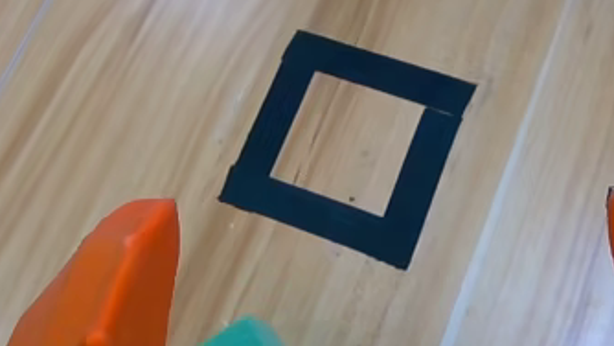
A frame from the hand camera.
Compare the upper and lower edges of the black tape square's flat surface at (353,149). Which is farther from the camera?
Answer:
upper
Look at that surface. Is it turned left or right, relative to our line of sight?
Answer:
left
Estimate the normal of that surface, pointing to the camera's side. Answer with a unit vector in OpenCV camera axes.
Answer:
[-0.21, -0.31, -0.92]
